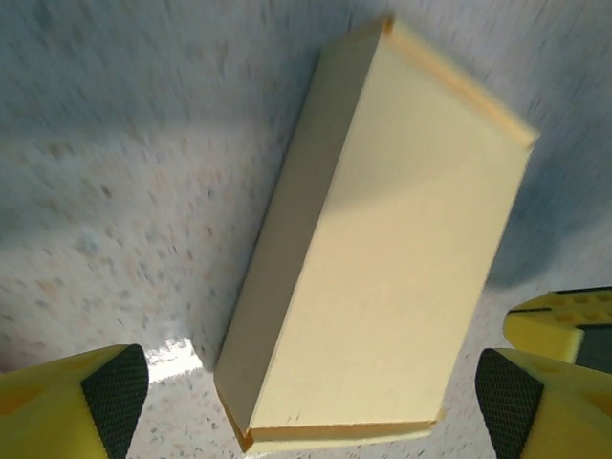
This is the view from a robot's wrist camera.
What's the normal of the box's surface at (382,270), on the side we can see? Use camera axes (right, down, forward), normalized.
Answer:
(0.47, 0.19, -0.86)
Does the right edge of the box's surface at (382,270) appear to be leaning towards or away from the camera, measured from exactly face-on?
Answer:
away
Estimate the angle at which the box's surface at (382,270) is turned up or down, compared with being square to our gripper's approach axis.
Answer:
14° up
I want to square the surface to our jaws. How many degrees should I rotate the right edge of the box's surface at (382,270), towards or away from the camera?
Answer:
turn it 29° towards the camera
